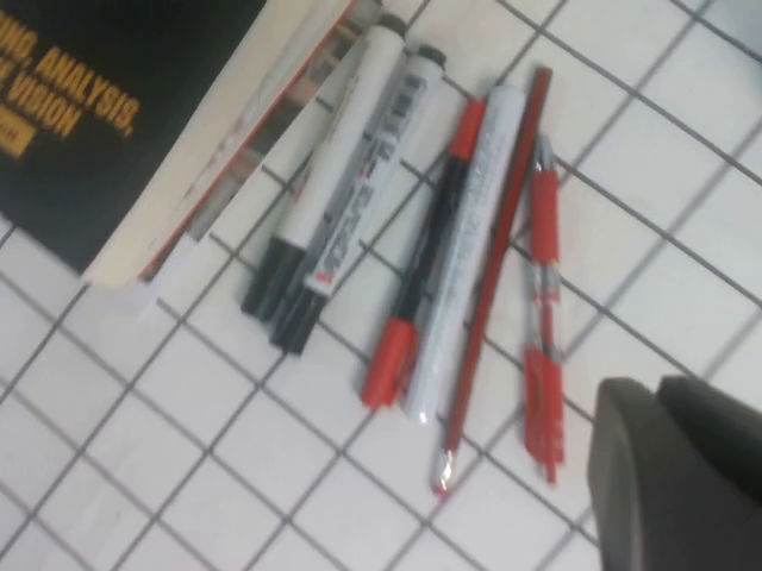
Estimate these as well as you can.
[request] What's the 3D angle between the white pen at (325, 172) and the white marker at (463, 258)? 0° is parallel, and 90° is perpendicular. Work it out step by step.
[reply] Ends: lower (253, 316); upper (401, 19)
Axis, upper to lower (right, down, forward): [-0.45, 0.89, 0.02]
Other ends: upper (511, 88); lower (417, 421)
Other axis, lower to upper: [0.27, -0.96, -0.01]
Result: 11°
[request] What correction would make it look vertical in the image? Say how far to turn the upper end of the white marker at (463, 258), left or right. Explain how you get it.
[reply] Ends: upper (511, 88); lower (417, 421)
Result: turn it 16° left
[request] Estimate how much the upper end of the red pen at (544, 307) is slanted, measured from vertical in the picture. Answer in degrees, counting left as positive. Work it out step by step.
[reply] Ends: upper (546, 134); lower (544, 482)
Result: 0
